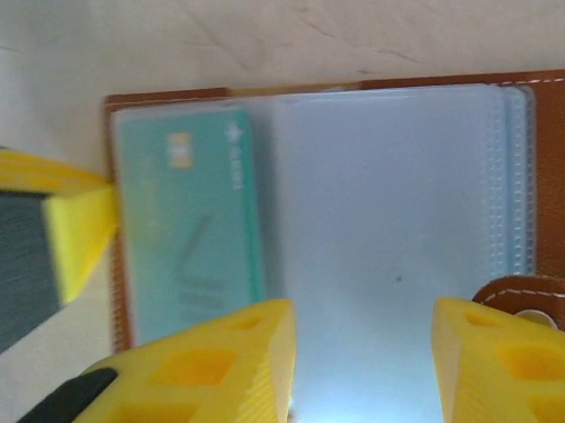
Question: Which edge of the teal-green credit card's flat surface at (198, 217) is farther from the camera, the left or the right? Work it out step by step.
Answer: Normal (right, down, forward): (-0.55, 0.19, -0.81)
Result: the left edge

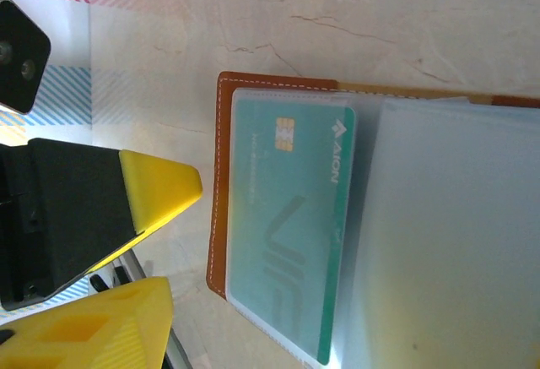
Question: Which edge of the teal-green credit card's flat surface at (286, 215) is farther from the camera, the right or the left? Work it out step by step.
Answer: Normal (right, down, forward): (-0.75, 0.14, -0.65)
Result: the left edge

